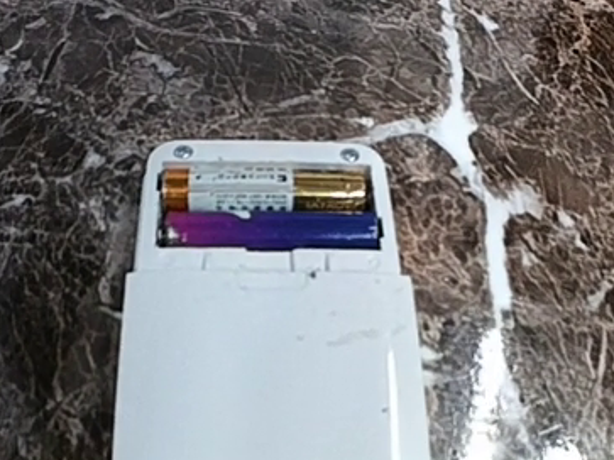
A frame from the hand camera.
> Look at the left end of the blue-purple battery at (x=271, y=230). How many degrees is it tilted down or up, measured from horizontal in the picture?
0°
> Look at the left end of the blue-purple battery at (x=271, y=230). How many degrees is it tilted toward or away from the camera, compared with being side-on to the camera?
toward by 4°
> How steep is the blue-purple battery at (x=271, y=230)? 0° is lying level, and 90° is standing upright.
0°
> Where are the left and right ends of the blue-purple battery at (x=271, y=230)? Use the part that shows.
(x=163, y=231) and (x=379, y=231)
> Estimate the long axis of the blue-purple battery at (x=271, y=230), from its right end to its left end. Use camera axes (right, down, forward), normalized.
x=-0.99, y=-0.01, z=-0.12
